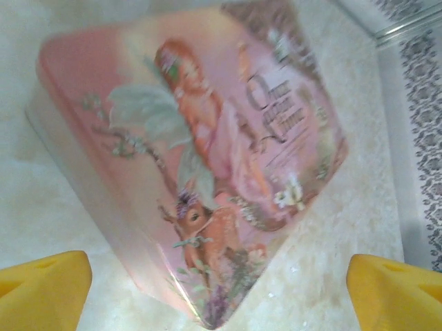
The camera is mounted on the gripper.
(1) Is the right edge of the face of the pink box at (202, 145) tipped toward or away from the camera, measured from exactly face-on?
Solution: away
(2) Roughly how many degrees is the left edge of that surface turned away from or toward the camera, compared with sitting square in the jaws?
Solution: toward by 41 degrees
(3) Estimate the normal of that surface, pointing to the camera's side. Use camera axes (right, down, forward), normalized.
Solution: [0.66, -0.13, -0.74]
